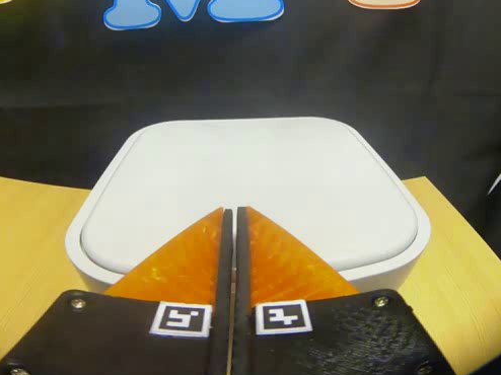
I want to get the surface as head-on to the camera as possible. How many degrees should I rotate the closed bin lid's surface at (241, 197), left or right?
turn it right by 1 degree

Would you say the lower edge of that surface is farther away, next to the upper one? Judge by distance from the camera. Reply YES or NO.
NO

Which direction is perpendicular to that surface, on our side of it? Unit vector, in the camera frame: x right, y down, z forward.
x=0.00, y=-0.79, z=-0.61

